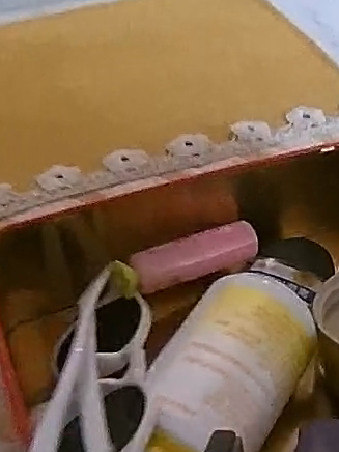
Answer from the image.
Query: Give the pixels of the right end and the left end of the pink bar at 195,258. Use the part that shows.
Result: 257,239 and 133,277
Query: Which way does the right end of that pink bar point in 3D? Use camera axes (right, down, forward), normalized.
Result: (0.89, -0.26, 0.37)
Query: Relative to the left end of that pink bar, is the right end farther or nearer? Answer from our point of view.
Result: farther
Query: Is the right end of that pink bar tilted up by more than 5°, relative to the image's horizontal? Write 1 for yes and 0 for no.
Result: 1
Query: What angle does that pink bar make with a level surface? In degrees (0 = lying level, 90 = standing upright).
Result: 4°
